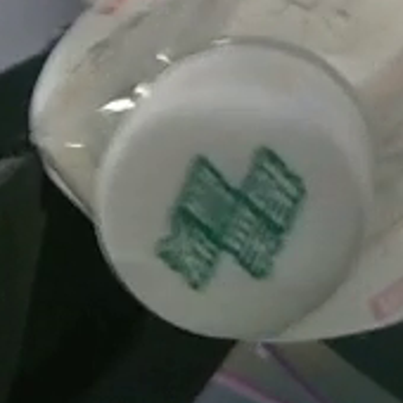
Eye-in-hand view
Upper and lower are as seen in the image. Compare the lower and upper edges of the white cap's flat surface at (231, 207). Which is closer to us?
the upper edge

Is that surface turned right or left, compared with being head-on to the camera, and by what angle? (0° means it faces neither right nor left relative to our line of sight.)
9 degrees left

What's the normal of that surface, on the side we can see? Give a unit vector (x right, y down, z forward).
[-0.17, 0.32, -0.93]

